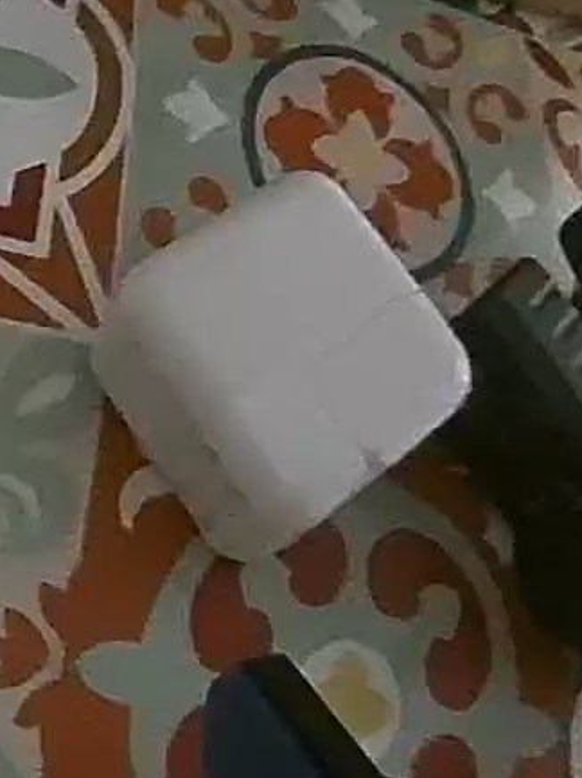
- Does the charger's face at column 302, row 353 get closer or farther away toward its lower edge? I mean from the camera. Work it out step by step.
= Normal (right, down, forward): (0.36, -0.36, -0.86)
Result: Closer
